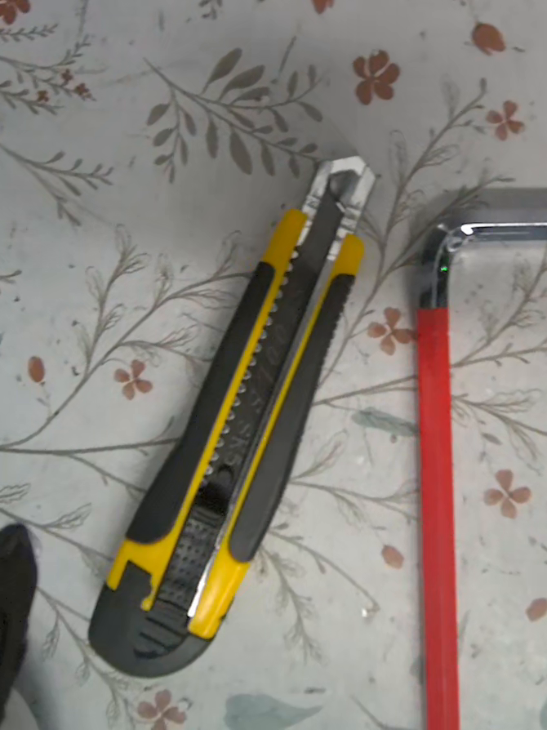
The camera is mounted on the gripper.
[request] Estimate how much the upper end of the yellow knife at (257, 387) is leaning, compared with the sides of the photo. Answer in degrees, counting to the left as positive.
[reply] -22
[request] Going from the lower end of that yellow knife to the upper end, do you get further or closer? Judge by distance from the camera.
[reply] Closer.
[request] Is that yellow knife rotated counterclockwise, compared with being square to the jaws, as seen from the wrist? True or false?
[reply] False.
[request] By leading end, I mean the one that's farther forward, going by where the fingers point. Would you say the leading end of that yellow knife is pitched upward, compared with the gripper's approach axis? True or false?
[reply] True.
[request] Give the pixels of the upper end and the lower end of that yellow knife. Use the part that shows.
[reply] (352, 154) and (138, 681)
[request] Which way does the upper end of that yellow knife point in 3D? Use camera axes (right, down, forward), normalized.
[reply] (0.39, -0.90, -0.16)
